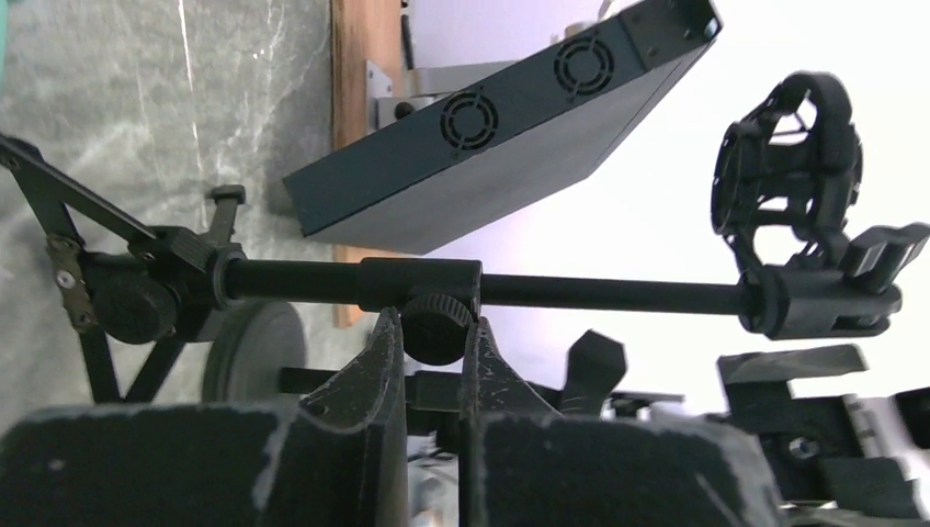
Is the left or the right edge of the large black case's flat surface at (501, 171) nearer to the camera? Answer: left
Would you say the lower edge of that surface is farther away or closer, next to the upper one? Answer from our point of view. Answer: farther away
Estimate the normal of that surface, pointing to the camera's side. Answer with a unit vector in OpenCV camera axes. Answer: (0.42, 0.91, -0.05)
